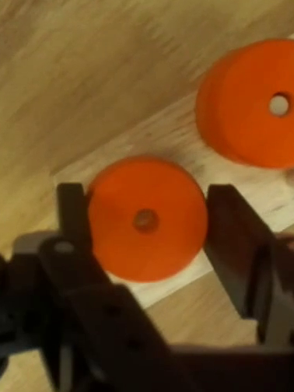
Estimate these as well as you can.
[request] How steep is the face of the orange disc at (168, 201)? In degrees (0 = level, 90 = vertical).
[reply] 8 degrees.
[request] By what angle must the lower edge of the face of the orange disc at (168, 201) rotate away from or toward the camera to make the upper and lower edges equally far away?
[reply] Turn it toward the camera by 3 degrees.
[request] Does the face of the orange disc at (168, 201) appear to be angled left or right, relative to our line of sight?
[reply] Right.
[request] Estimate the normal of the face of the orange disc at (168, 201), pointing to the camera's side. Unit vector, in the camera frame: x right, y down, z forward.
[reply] (0.14, 0.04, -0.99)
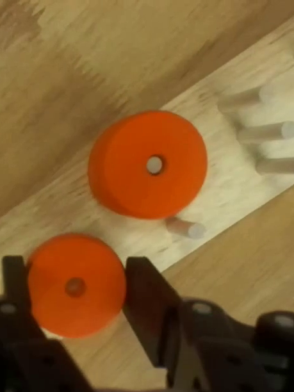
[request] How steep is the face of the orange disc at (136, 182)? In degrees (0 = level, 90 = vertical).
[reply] 3 degrees.
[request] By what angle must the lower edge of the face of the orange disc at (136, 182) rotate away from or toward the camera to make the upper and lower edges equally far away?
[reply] Turn it toward the camera by 1 degree.
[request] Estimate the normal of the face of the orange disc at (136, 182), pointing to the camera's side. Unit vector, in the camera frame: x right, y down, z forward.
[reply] (0.27, 0.05, -0.96)
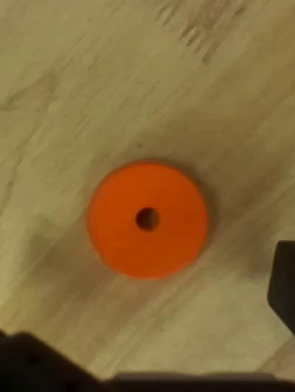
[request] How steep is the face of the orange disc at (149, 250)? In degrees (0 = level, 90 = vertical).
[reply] 1 degree.
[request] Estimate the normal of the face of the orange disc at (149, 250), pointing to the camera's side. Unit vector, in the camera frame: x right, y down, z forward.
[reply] (0.06, 0.13, -0.99)
